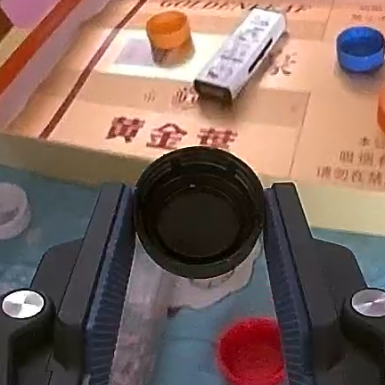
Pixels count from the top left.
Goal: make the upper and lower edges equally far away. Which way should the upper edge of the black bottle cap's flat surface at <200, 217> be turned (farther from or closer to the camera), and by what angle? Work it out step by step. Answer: Normal (right, down, forward): (-0.12, 0.05, -0.99)
Result: turn it 6° farther from the camera
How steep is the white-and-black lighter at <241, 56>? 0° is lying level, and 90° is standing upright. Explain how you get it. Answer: Ends: lower <204, 102>; upper <278, 10>
Axis, upper to lower (right, down, forward): (-0.54, 0.73, -0.43)
Up: (-0.14, -0.62, -0.77)
Result: 3°
